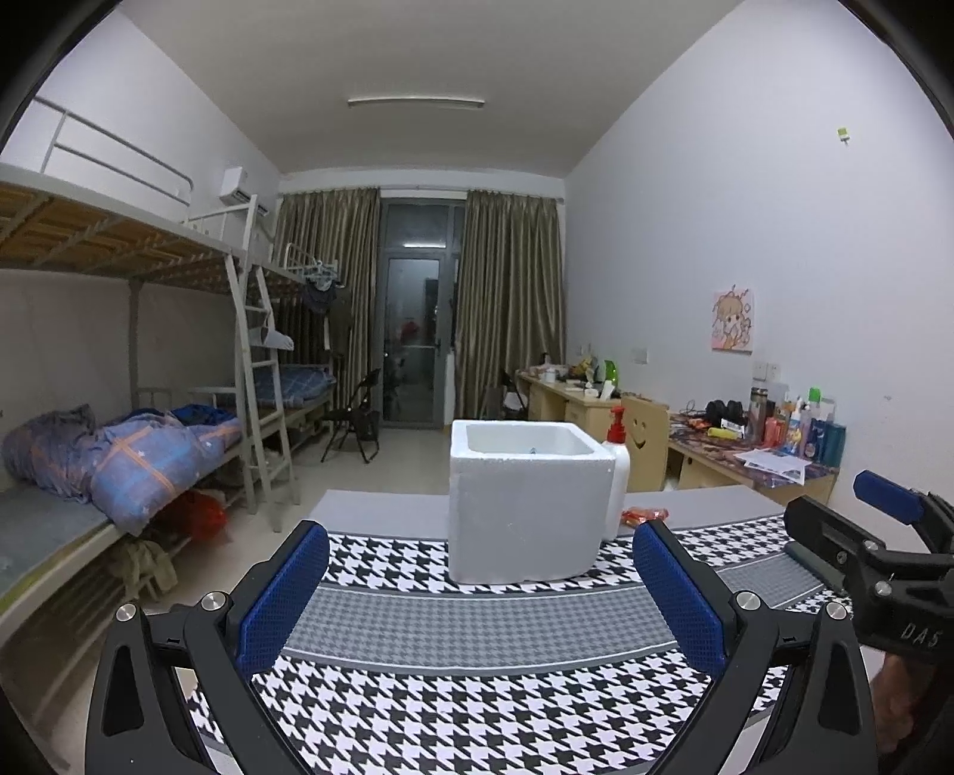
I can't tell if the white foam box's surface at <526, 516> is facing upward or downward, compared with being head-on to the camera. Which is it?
down

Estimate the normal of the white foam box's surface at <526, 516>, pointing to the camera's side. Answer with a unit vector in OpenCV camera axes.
[0.06, 0.15, -0.99]

